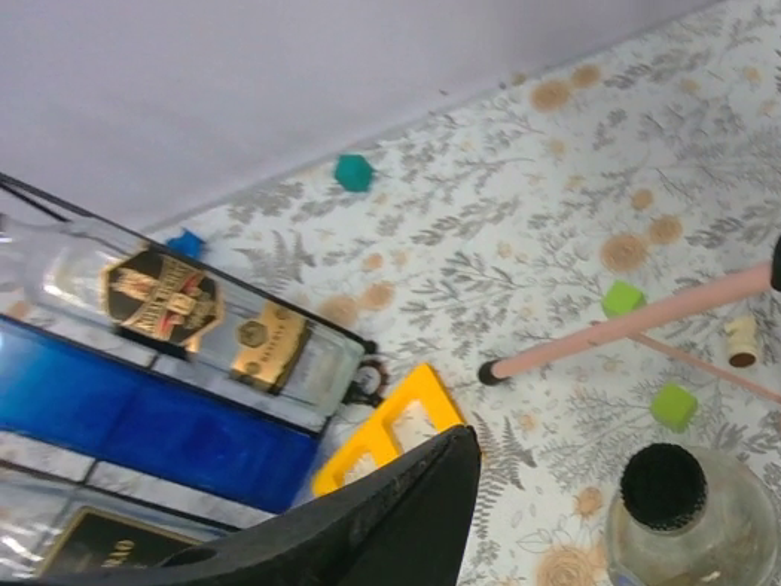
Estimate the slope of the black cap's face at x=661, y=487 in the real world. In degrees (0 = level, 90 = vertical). 4 degrees
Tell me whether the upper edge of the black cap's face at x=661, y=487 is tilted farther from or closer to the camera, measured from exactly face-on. farther
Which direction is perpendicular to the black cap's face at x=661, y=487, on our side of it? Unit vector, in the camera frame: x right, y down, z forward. [-0.42, -0.45, -0.79]
